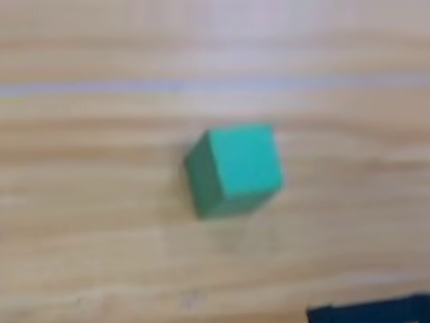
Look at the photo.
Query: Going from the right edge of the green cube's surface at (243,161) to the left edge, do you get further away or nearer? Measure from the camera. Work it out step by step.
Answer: Normal (right, down, forward): x=0.35, y=-0.40, z=-0.85
Result: Nearer.
